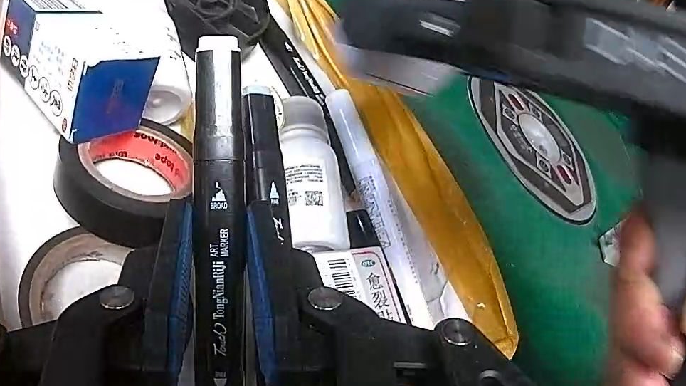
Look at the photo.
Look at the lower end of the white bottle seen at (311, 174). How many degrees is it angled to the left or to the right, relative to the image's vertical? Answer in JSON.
{"direction": "right", "degrees": 8}
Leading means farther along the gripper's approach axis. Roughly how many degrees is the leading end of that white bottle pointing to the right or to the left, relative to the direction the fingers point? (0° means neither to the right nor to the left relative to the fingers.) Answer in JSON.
{"direction": "right", "degrees": 2}
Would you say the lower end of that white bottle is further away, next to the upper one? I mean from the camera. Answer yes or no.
No
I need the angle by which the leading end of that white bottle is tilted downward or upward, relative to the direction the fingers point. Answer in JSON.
{"direction": "up", "degrees": 26}
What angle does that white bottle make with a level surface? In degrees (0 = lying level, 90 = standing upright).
3 degrees
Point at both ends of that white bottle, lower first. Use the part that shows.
(322, 253) and (298, 95)
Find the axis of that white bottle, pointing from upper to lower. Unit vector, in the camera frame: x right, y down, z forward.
[0.17, 0.81, -0.57]
